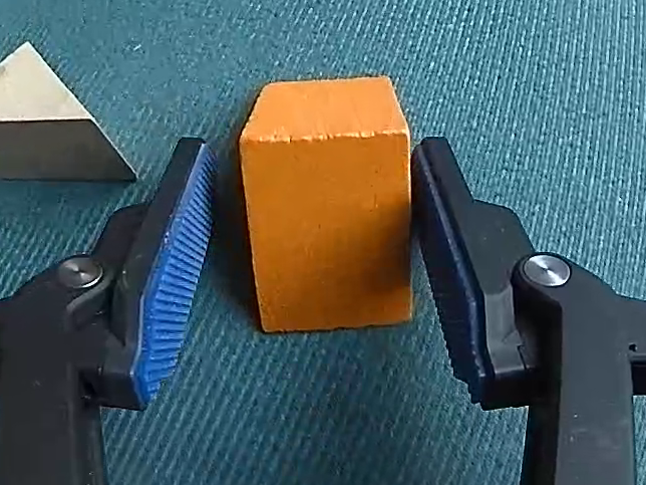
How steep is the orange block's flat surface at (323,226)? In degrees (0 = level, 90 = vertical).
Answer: 43 degrees
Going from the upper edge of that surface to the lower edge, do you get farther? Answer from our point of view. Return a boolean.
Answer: True
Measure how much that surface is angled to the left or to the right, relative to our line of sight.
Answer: Right by 1 degree
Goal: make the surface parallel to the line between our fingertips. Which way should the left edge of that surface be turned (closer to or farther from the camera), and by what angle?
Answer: Turn it farther from the camera by 1 degree
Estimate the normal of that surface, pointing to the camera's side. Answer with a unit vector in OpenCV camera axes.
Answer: [0.02, 0.43, -0.90]
